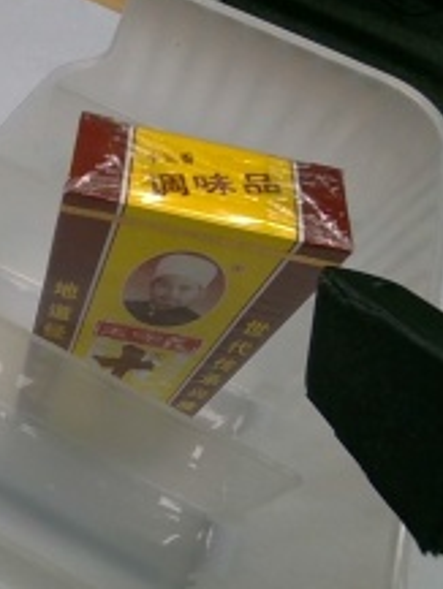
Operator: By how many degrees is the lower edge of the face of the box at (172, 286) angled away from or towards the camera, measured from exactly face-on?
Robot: 56 deg away
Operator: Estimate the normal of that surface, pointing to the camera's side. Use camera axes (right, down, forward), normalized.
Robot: x=0.00, y=0.84, z=-0.55
